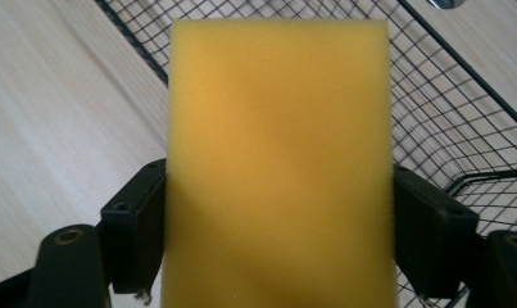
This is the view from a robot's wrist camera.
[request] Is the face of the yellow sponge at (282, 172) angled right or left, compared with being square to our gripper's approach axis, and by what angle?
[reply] 0°.
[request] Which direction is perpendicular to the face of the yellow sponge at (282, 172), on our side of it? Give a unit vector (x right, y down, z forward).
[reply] [0.05, -0.05, -1.00]
